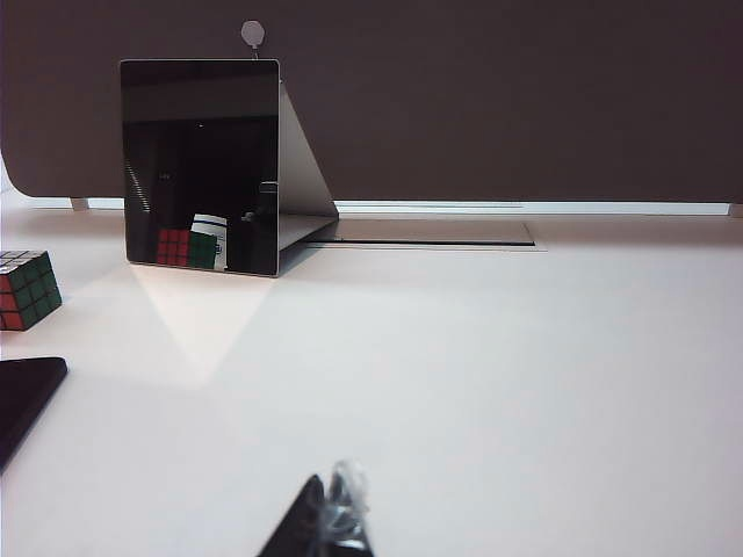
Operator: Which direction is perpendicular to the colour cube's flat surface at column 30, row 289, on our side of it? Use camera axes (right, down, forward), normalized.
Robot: [0.99, 0.01, -0.12]
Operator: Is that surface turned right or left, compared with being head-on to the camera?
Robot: Right
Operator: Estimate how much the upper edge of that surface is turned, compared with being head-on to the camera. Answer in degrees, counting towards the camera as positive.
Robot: 1
